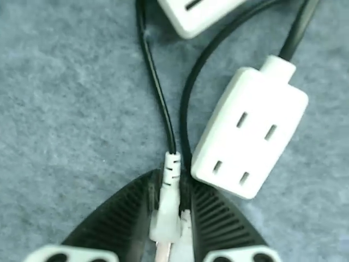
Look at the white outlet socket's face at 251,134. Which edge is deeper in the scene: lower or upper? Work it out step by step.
Normal (right, down, forward): (-0.04, 0.30, -0.95)
Result: the lower edge
